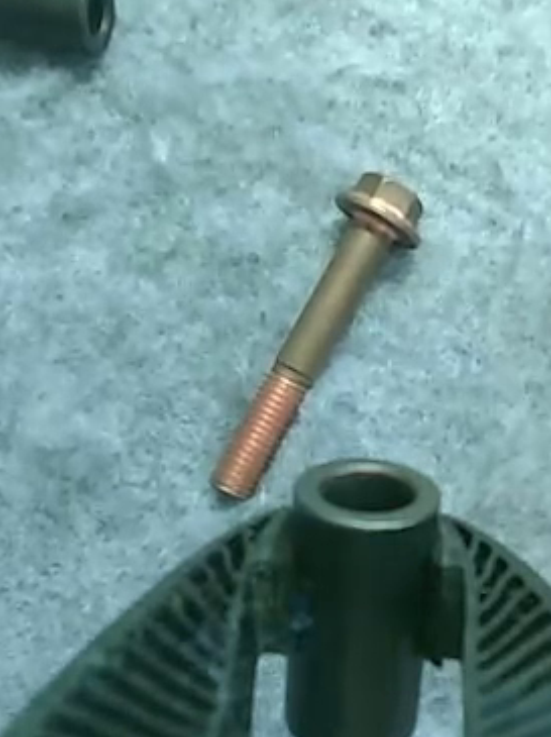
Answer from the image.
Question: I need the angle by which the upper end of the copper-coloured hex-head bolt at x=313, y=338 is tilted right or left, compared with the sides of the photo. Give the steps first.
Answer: Ends: upper x=400, y=182; lower x=224, y=494
Result: 29° right

